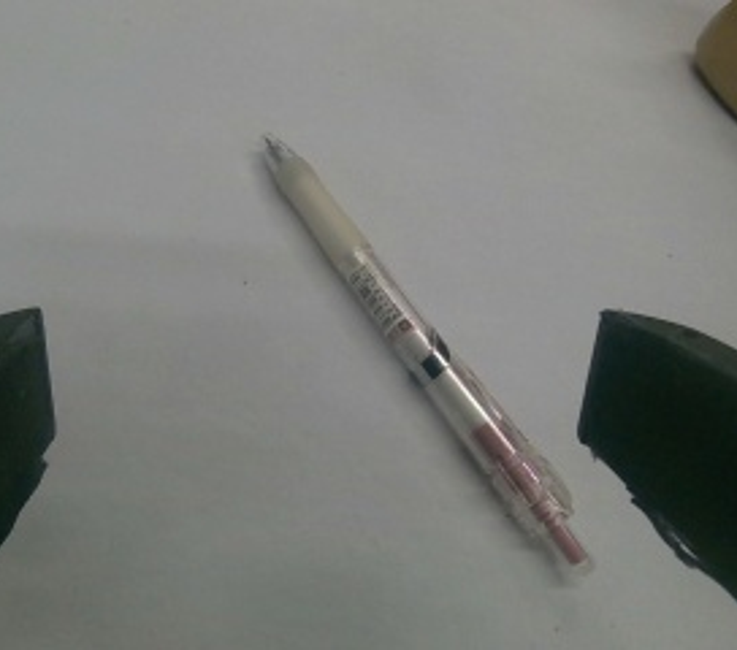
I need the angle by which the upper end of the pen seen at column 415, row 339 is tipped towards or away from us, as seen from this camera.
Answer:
Away by 17 degrees.
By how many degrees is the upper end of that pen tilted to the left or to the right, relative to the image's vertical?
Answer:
Left by 37 degrees.
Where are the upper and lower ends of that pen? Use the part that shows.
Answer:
column 262, row 140 and column 590, row 571
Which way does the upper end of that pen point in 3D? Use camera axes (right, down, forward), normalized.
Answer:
[-0.55, -0.77, 0.31]
